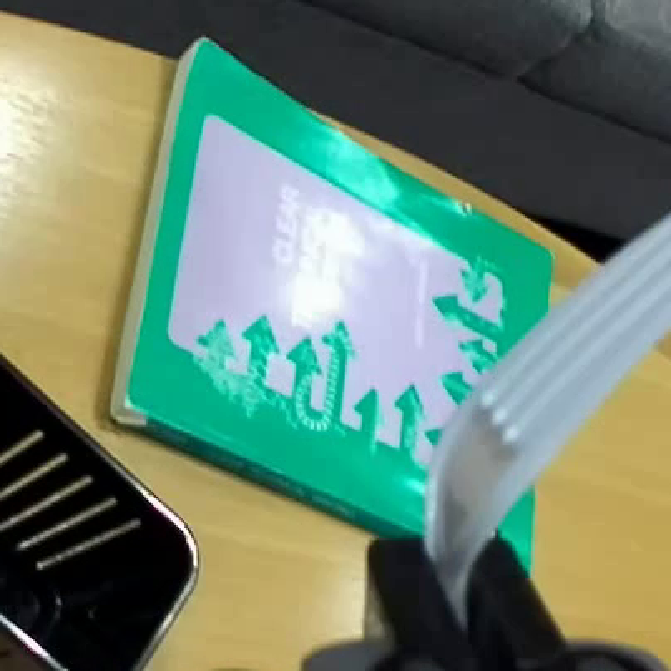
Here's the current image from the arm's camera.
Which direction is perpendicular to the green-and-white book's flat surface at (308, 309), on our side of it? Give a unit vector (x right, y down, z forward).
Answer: [0.62, -0.38, -0.69]
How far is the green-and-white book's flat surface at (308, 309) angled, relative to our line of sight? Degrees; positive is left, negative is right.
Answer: -41
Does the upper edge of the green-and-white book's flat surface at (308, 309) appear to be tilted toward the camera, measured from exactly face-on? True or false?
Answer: false
